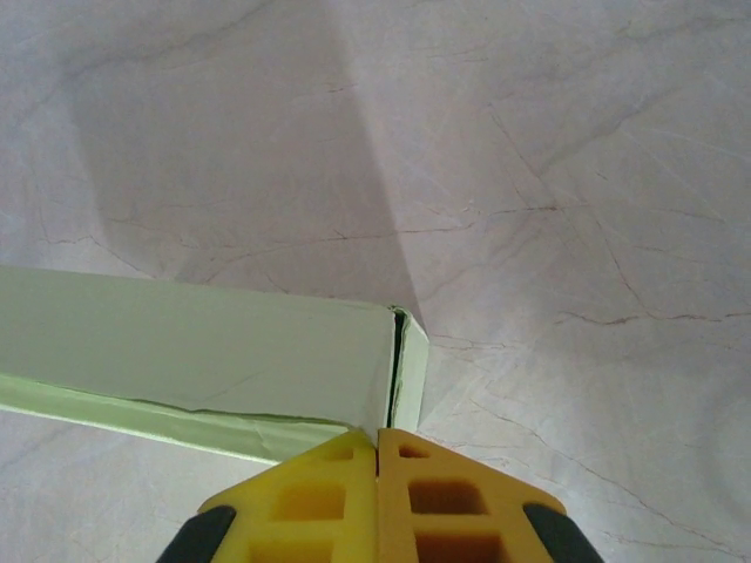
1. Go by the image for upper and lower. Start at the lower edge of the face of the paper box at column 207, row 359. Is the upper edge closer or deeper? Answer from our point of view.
Deeper
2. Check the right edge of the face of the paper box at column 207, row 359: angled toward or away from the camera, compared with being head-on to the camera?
Toward
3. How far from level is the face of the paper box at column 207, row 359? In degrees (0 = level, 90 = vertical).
38 degrees
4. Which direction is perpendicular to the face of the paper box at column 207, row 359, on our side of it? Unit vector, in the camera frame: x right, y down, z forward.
x=-0.12, y=-0.73, z=-0.67
